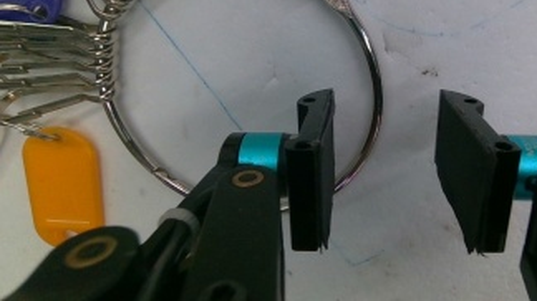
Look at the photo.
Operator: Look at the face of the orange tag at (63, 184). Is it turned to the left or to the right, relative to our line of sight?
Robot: Left.
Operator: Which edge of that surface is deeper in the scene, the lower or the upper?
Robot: Lower.
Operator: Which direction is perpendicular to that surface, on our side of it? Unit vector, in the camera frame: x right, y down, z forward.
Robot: [-0.10, 0.43, -0.90]
